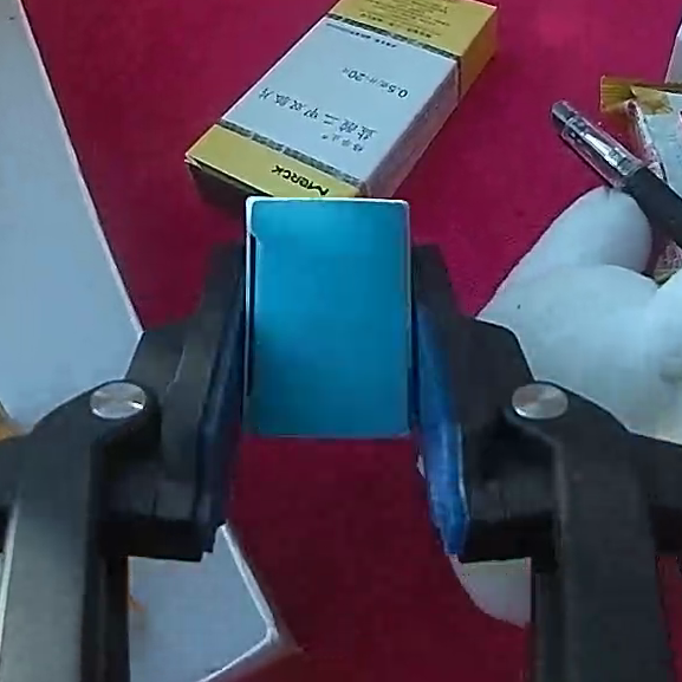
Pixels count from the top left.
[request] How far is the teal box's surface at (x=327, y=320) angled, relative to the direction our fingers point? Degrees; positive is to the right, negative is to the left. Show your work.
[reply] Normal (right, down, forward): x=0.02, y=0.12, z=-0.99
Fingers: x=-0.03, y=-0.60, z=0.80
Result: -1
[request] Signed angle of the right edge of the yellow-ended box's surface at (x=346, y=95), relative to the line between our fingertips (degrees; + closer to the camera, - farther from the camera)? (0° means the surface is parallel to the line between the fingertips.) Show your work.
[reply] Normal (right, down, forward): x=-0.06, y=-0.46, z=-0.89
Line between the fingertips: x=1.00, y=0.00, z=0.03
Result: 5
